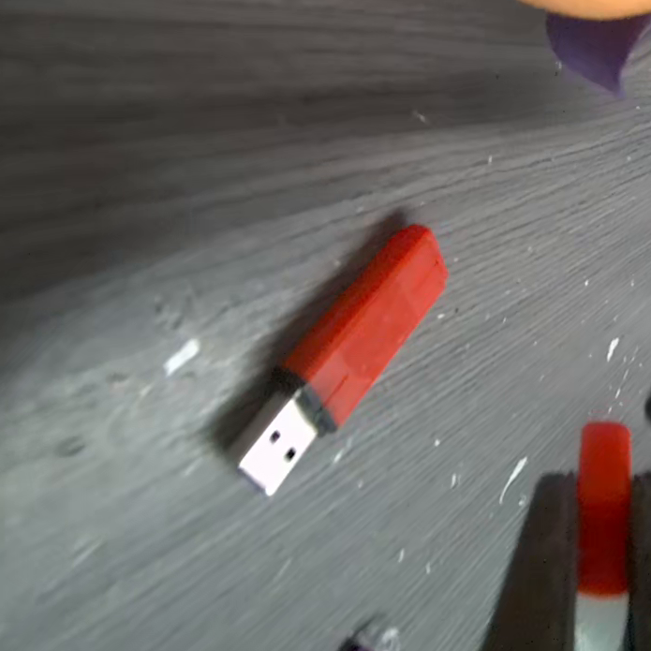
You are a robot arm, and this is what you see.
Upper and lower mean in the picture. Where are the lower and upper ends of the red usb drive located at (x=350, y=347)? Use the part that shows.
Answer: (x=248, y=480) and (x=436, y=235)
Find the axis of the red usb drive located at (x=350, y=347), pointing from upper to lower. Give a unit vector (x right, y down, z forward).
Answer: [-0.62, 0.76, -0.22]
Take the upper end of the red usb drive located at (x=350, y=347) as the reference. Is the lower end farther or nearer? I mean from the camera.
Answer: nearer
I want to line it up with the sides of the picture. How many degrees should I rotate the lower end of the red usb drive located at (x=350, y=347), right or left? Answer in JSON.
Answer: {"turn": "right", "degrees": 38}
